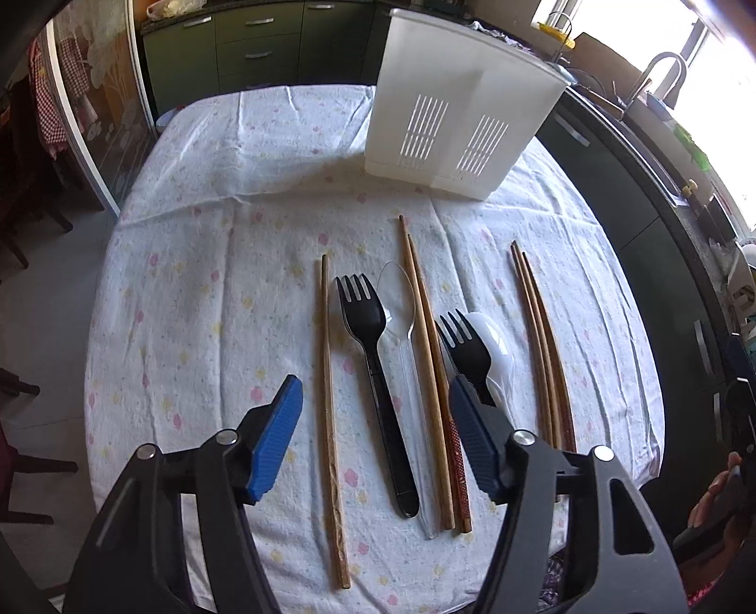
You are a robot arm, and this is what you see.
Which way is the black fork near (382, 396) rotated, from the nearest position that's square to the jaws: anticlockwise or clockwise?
Anticlockwise
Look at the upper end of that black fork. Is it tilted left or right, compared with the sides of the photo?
Left
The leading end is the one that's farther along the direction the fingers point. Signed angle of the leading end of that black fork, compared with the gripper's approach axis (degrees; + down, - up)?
-58
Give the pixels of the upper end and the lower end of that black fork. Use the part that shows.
(353, 273) and (412, 517)
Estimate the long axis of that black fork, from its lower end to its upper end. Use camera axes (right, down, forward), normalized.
x=-0.23, y=-0.93, z=0.29
